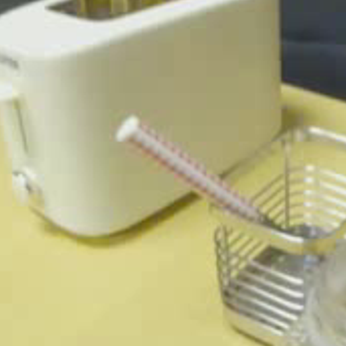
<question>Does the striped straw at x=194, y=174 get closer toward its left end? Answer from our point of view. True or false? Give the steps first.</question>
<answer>Ends: left x=122, y=122; right x=267, y=226
Axis, right to left (right, down, forward): (-0.76, -0.61, -0.22)
Result: True</answer>
